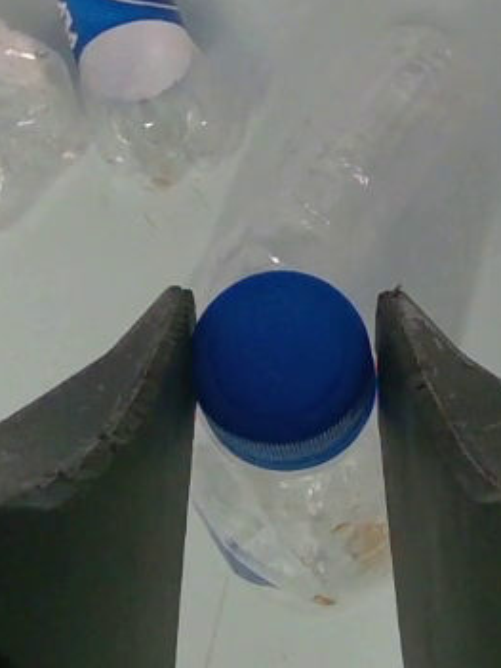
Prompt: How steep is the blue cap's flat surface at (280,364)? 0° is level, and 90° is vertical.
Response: 5°

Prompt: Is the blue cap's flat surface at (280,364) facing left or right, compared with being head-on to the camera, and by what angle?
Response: right by 2°

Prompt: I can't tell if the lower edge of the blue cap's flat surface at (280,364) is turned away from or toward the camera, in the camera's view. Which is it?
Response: toward

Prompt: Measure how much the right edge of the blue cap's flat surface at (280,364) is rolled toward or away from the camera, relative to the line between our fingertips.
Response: away by 3°

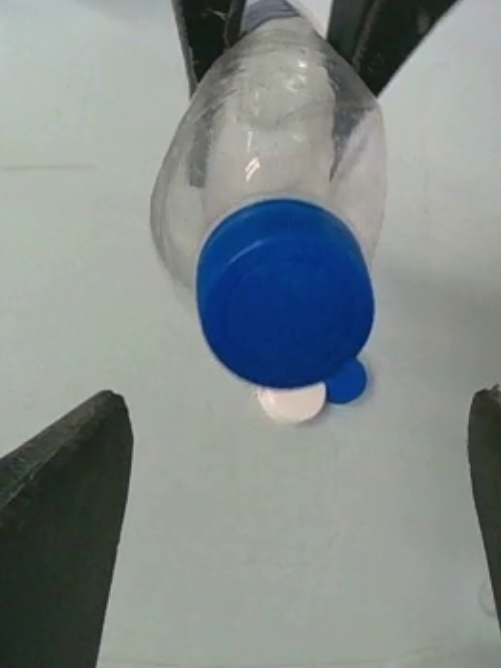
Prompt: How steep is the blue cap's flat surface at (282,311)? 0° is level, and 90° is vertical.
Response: 44°

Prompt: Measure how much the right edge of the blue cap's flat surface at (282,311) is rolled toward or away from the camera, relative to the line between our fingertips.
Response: away by 6°

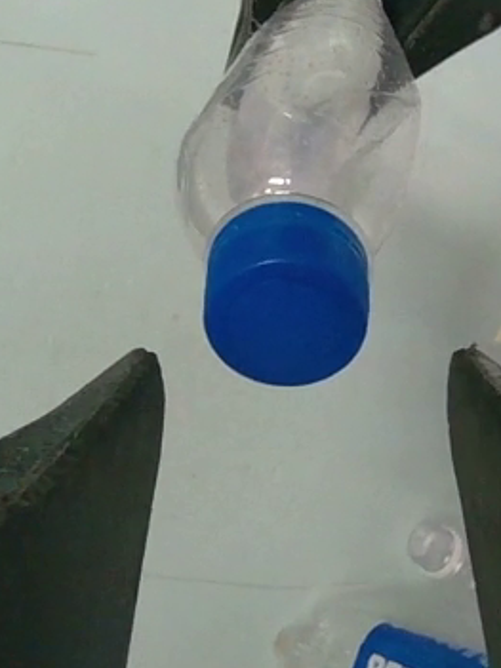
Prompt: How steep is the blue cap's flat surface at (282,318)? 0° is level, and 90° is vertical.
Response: 51°

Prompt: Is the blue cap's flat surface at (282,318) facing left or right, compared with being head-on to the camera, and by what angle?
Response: left by 1°

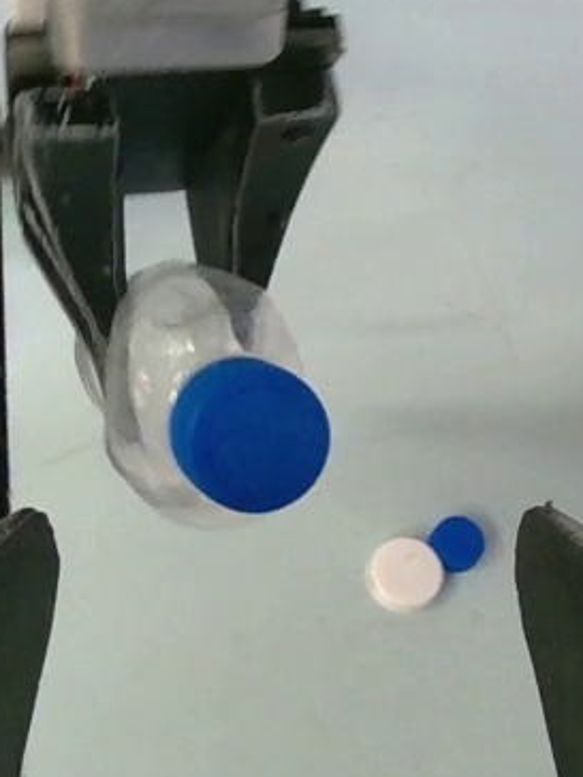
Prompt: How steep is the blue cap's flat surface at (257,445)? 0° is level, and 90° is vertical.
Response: 28°

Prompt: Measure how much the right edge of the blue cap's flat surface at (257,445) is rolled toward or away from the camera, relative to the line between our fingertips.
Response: away by 12°

